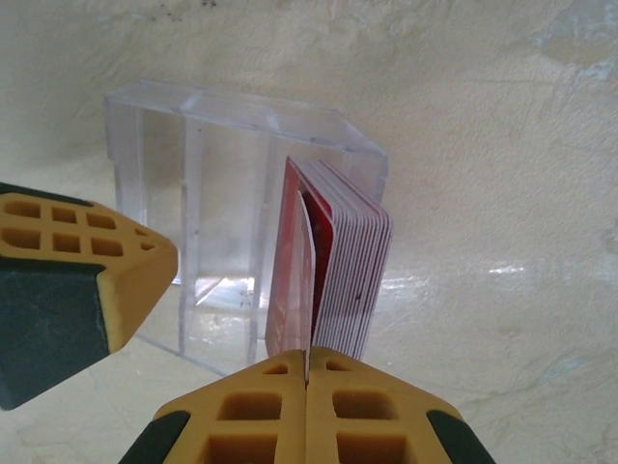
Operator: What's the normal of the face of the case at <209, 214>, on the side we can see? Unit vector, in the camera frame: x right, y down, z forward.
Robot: [-0.20, 0.38, -0.90]
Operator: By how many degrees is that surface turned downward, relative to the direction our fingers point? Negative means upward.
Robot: -5
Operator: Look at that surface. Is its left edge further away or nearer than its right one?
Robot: further away
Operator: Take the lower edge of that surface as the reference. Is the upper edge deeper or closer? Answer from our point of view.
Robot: closer
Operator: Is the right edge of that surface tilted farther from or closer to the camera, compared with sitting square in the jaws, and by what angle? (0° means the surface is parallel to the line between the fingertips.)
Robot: closer to the camera by 11°
